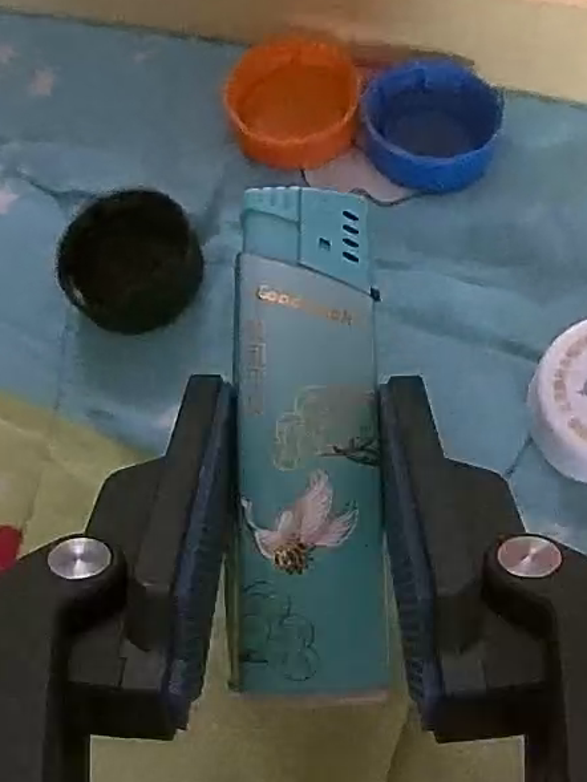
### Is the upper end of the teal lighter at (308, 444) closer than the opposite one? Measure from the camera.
no

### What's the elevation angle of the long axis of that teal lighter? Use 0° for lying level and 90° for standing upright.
3 deg

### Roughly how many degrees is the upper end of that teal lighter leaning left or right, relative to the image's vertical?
1 deg left

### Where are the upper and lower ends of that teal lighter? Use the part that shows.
(305, 187) and (310, 698)

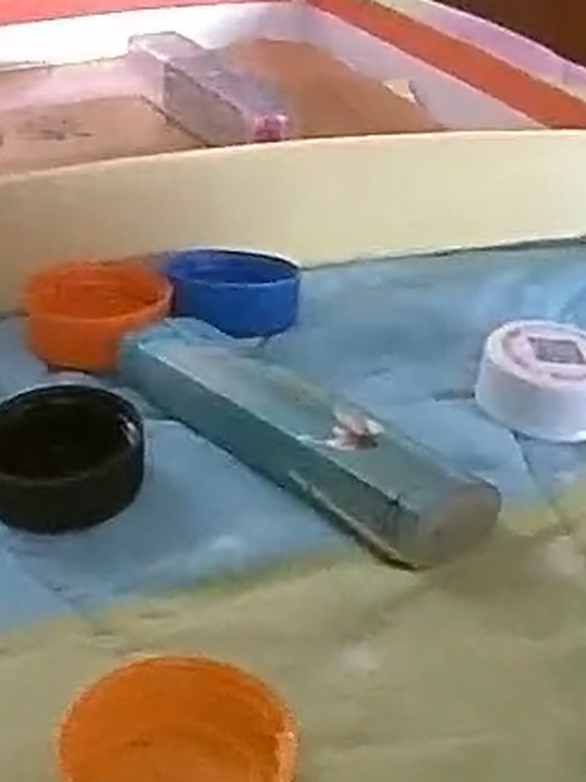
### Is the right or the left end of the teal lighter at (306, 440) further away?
the left end

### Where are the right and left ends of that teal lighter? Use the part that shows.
(478, 550) and (130, 334)

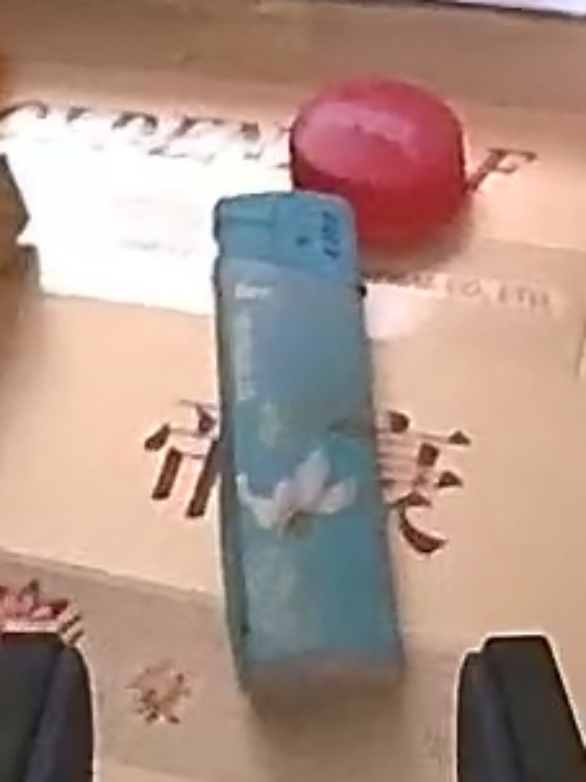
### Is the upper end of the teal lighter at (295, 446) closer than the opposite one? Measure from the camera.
no

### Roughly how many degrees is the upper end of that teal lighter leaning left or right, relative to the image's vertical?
2 deg left

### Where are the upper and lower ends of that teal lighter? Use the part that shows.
(283, 190) and (306, 702)

